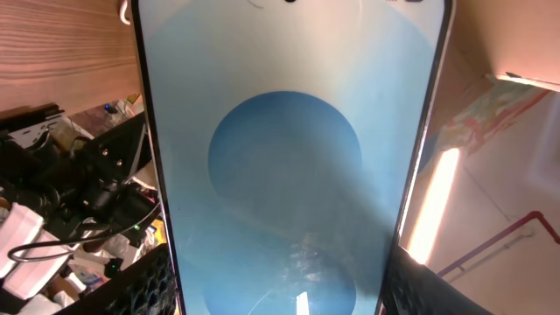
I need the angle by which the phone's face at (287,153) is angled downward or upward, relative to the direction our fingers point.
up by 5 degrees
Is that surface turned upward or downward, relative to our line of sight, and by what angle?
down by 20 degrees
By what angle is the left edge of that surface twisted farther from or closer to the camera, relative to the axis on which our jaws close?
farther by 1 degree
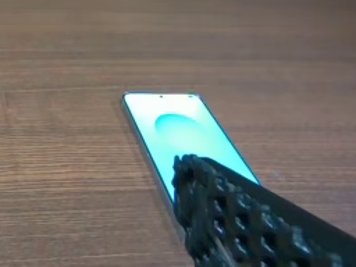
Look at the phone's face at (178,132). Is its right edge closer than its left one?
no
